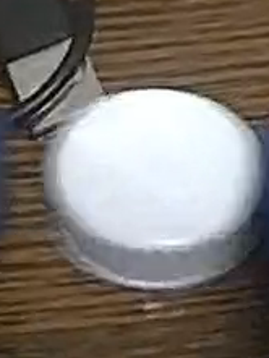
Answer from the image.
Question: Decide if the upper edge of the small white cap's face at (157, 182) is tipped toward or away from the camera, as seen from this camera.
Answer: Away

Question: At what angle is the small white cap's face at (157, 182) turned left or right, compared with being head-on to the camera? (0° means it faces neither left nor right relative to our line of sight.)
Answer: 0°

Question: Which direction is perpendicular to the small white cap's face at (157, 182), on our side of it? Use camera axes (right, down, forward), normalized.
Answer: (-0.01, -0.56, -0.83)

